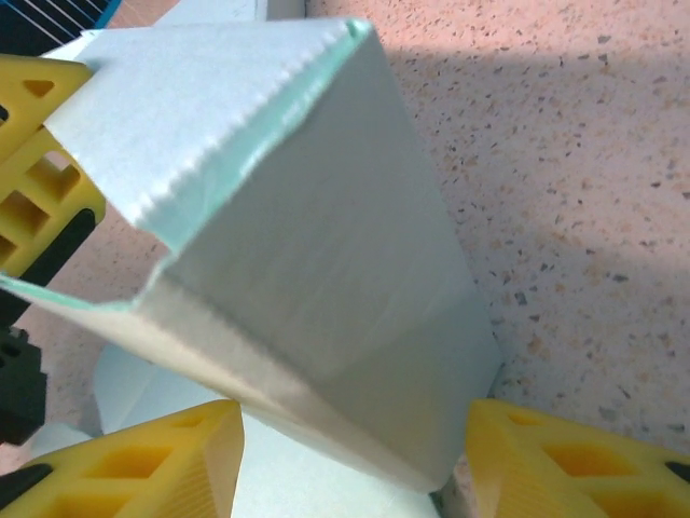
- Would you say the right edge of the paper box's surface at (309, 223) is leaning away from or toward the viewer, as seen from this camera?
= away
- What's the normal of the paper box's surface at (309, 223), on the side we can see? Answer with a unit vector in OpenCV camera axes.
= x=0.71, y=0.28, z=-0.65
